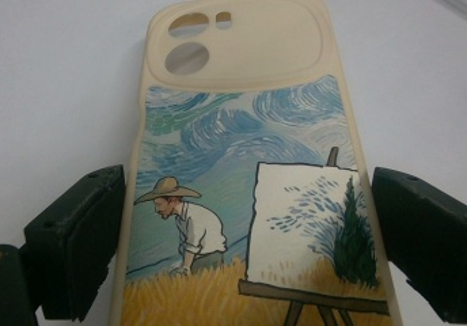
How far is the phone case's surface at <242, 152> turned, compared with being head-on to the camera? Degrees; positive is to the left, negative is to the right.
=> 0
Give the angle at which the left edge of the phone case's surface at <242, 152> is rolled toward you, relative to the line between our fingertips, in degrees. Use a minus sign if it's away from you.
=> -3
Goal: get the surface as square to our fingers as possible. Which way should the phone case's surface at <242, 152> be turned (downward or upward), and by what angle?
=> turn it downward by 43°
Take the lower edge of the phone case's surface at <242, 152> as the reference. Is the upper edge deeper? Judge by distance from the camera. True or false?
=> true
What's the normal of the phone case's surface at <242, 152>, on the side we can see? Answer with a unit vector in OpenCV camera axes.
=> [-0.02, -0.43, -0.90]
